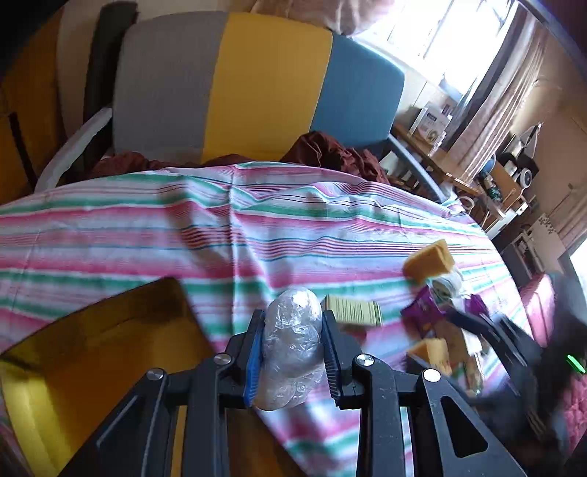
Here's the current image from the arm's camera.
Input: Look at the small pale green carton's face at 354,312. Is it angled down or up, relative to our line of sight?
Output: Up
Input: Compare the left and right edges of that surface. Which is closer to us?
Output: The left edge
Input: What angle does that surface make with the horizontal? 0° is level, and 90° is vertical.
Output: 3 degrees
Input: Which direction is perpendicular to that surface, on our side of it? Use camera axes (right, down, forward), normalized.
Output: (0.29, -0.57, -0.76)
